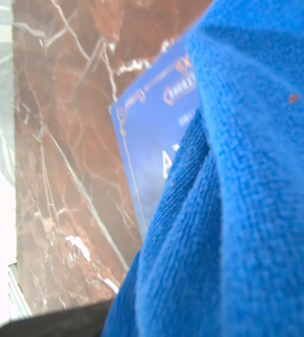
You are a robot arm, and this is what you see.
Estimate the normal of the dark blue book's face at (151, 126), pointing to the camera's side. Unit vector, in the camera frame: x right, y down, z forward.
x=-0.79, y=0.09, z=-0.61
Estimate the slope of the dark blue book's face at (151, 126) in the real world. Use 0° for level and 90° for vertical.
2°.
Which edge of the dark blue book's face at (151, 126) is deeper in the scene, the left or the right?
The left edge.
